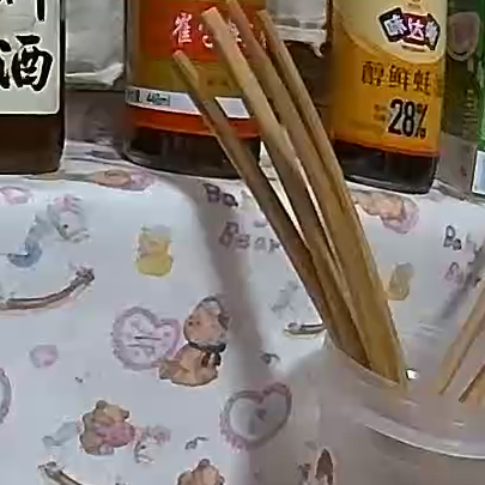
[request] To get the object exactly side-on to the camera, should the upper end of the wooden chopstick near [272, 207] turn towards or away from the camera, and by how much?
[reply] turn it away from the camera by 5 degrees
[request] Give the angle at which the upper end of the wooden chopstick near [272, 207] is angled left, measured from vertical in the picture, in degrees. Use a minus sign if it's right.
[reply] 31
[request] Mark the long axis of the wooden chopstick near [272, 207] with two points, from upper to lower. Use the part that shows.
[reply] [172, 56] and [358, 366]
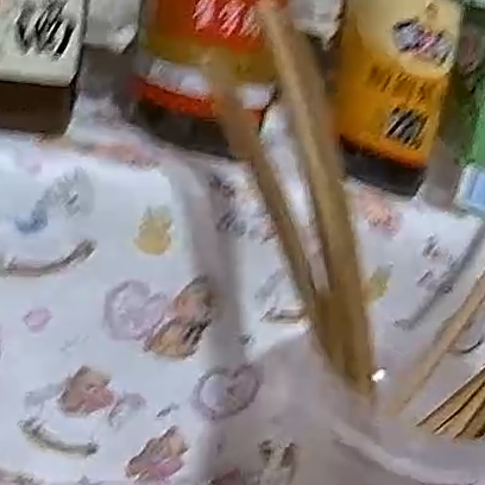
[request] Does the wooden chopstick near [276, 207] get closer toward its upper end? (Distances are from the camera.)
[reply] yes
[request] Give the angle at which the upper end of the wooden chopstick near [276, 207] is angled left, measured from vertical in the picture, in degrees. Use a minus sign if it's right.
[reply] 23
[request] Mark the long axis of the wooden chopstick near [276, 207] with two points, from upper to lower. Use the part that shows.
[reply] [205, 56] and [332, 363]
